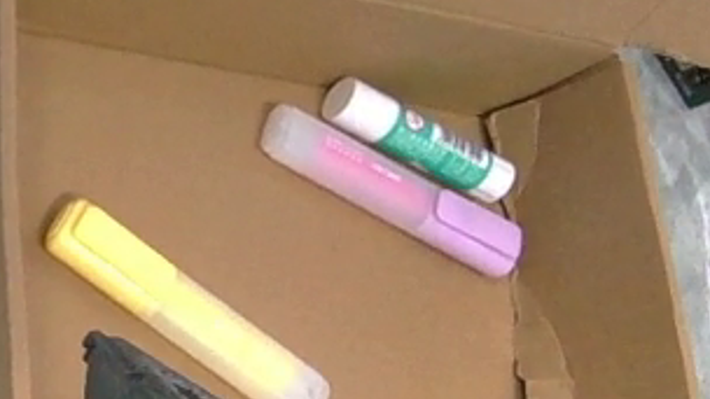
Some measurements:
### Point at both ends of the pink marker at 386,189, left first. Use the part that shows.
265,124 and 519,260

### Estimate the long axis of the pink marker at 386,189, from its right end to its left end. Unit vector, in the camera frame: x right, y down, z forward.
x=-0.76, y=-0.45, z=-0.47

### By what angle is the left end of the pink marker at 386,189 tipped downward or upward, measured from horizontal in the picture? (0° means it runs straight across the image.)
up by 28 deg

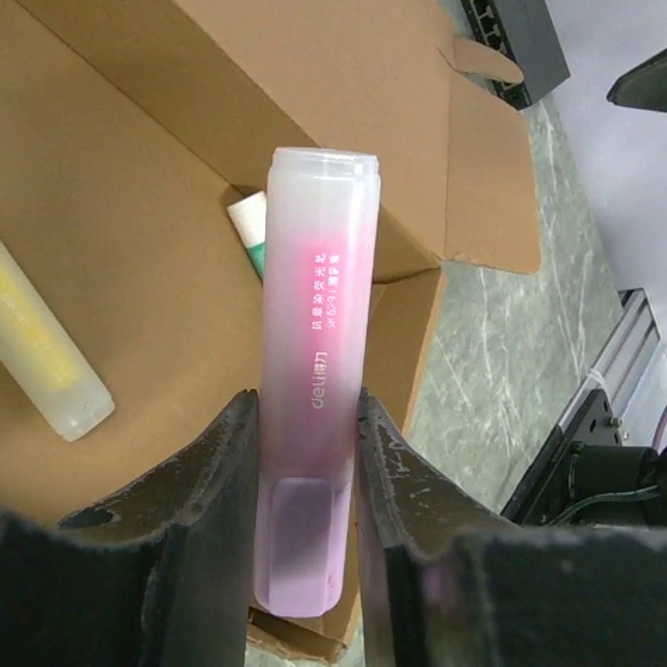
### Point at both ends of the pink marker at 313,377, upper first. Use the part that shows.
329,150 and 296,617

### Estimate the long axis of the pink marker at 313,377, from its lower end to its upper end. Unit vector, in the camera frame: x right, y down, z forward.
x=0.08, y=-0.96, z=-0.28

